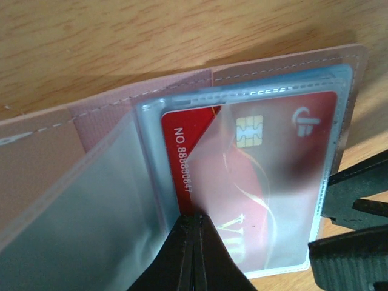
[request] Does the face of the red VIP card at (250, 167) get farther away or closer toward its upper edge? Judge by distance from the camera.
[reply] Closer.
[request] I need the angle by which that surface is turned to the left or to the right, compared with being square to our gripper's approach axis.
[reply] Right by 7°.
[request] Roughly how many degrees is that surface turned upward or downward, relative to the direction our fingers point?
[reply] Down by 2°.
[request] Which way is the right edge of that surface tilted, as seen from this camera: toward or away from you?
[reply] Away.
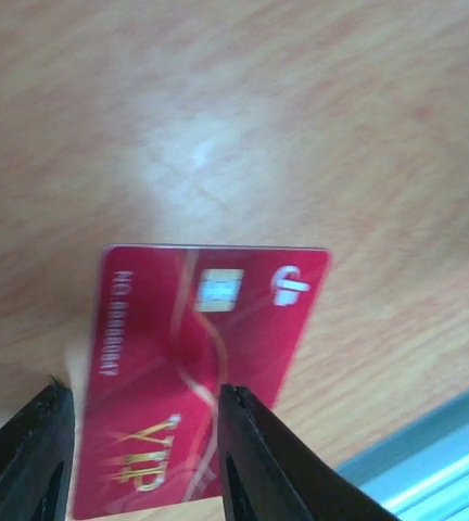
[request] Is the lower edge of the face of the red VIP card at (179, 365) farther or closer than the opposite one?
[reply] Farther.
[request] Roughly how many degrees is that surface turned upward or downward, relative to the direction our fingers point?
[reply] Down by 3°.
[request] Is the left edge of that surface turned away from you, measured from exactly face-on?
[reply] No.
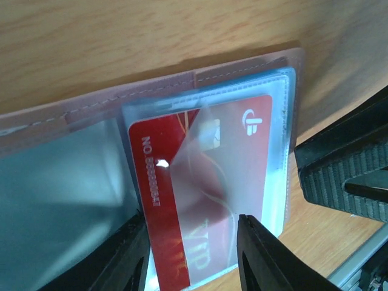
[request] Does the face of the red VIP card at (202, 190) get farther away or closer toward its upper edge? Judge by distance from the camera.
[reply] Closer.
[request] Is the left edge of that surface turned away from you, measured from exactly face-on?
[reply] No.
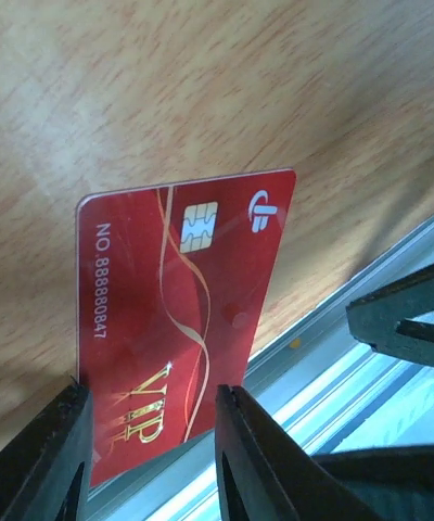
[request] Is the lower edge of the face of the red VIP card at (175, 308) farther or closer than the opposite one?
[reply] Farther.
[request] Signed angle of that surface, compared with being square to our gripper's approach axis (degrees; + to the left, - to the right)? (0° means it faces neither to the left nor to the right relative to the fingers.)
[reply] -32
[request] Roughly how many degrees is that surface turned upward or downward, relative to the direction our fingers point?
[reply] Down by 7°.
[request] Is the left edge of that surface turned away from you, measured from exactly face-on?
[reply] No.
